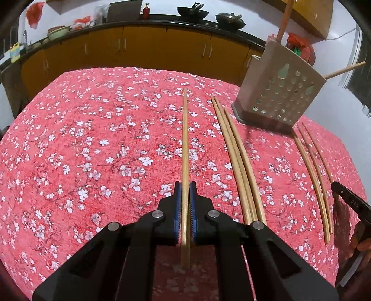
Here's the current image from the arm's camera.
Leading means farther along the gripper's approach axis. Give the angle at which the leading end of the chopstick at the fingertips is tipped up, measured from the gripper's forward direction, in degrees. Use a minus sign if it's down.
33
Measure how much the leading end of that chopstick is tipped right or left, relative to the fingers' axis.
0°
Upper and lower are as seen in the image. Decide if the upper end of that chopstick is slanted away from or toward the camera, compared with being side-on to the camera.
away
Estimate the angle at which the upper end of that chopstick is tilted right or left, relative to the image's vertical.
0°
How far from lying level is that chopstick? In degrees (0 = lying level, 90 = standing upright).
3°
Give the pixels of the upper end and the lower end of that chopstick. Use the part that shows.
(x=185, y=87) and (x=185, y=268)
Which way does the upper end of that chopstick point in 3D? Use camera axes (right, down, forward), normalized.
(0.00, -0.74, 0.67)
